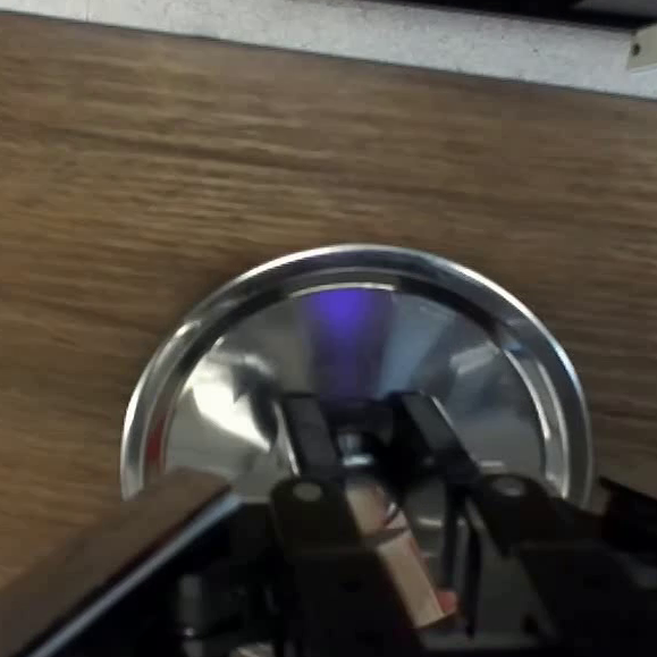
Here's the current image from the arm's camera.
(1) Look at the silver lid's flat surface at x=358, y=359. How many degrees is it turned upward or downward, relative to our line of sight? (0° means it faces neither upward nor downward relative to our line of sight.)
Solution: down by 13°
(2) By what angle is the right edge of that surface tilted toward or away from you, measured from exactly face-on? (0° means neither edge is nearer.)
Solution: away by 3°
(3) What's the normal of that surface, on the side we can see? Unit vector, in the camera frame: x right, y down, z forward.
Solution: [0.01, 0.19, -0.98]
